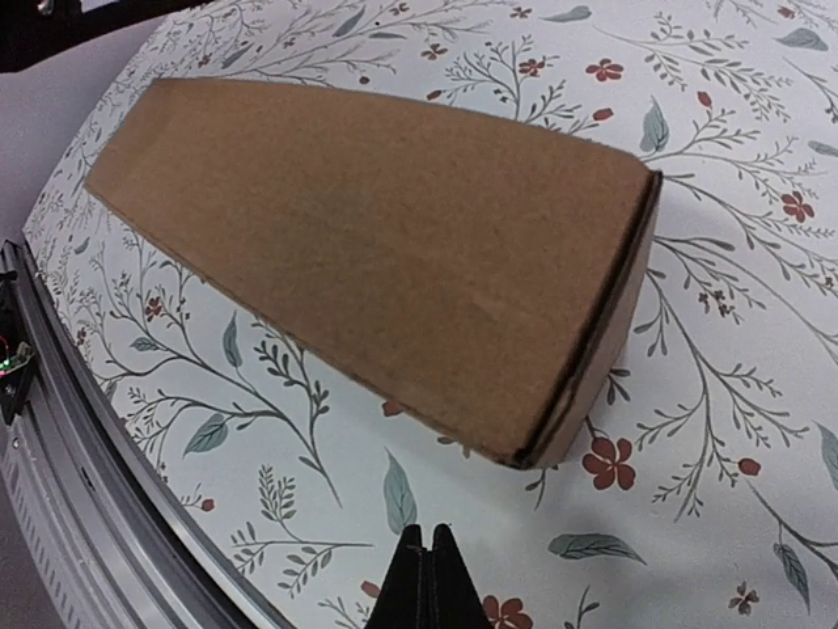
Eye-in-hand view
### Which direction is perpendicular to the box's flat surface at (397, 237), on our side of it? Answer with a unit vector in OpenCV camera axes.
[-0.34, -0.29, -0.89]

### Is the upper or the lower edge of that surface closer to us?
The lower edge

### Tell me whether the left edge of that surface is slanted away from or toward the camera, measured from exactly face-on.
Away from the camera

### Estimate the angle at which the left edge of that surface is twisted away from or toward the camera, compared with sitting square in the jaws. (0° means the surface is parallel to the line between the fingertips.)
Away from the camera by 19°

